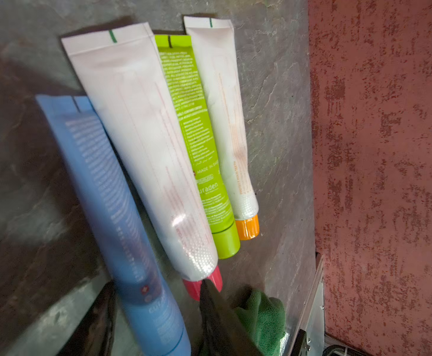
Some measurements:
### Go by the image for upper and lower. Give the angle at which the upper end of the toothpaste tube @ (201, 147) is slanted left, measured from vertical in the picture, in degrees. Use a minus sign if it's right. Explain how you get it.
Ends: upper (169, 28); lower (231, 257)
Result: 15

